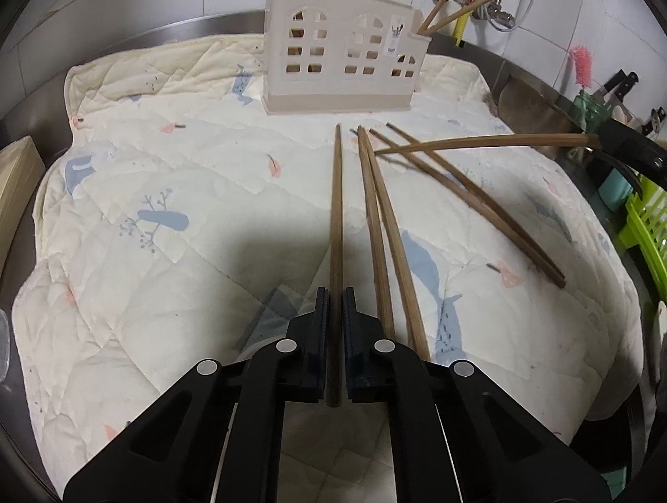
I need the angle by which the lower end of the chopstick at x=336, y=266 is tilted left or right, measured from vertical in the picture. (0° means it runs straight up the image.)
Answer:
1 degree left.
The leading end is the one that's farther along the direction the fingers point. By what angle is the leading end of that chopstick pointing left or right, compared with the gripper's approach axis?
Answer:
1 degree right.
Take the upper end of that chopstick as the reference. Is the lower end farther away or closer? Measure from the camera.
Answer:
Closer.
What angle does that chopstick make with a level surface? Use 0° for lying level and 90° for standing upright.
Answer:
3 degrees.
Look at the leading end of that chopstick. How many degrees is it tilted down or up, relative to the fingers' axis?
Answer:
33 degrees up.
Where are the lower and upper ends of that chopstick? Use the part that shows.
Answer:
x=334, y=406 and x=337, y=124
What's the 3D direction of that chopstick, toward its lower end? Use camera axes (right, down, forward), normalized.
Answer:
[-0.02, 0.80, -0.60]
